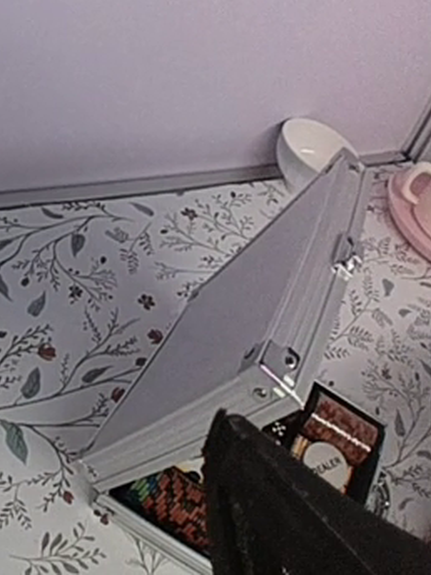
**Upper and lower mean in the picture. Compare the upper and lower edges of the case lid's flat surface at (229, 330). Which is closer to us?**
the lower edge

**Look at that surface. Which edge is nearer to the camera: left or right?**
the right edge

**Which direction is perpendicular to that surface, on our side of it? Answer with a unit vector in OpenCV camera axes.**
(-0.75, -0.64, -0.19)

